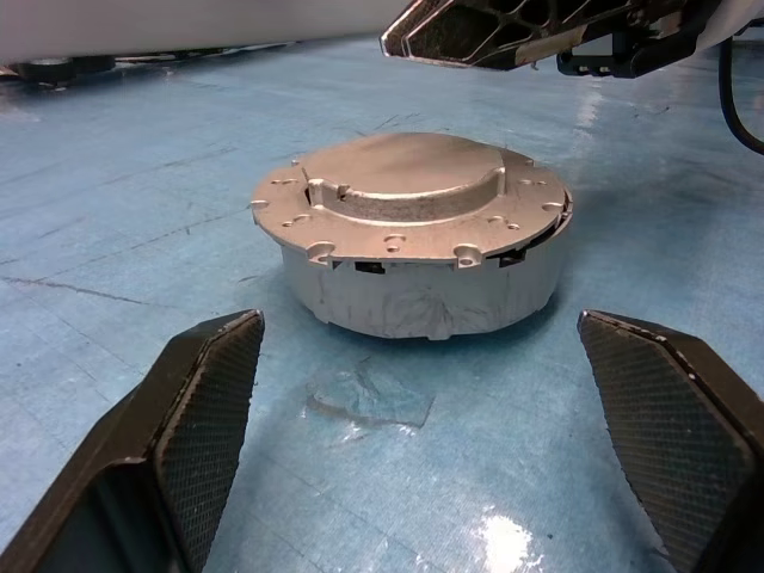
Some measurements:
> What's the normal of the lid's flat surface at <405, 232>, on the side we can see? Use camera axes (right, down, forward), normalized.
x=-0.04, y=-0.81, z=-0.58
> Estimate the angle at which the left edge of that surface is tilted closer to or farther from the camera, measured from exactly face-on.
Farther by 1 deg.
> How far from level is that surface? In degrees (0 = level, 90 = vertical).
1 deg.
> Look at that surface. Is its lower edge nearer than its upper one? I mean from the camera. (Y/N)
Y
